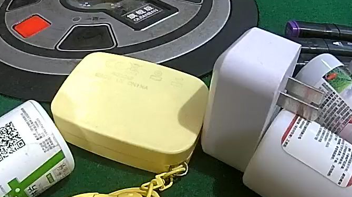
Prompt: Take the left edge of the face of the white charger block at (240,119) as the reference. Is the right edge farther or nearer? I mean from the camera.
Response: nearer

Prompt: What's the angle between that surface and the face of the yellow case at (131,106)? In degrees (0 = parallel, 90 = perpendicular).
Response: 81°

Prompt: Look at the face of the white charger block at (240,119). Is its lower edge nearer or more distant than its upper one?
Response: more distant

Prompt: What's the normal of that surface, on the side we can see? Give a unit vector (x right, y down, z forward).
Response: x=-0.45, y=0.53, z=-0.72

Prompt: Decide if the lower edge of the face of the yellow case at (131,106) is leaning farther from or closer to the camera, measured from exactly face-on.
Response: closer to the camera

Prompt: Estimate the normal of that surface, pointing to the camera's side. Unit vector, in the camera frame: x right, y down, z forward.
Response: x=0.10, y=-0.66, z=-0.75

